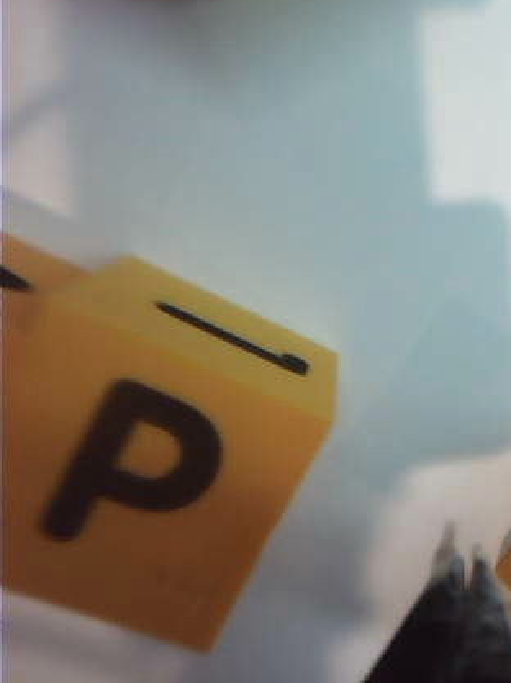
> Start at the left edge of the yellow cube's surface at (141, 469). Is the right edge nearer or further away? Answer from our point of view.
Nearer
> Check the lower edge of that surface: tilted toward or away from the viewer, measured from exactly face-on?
Away from the viewer
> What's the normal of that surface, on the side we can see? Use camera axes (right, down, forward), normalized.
[-0.10, 0.27, -0.96]
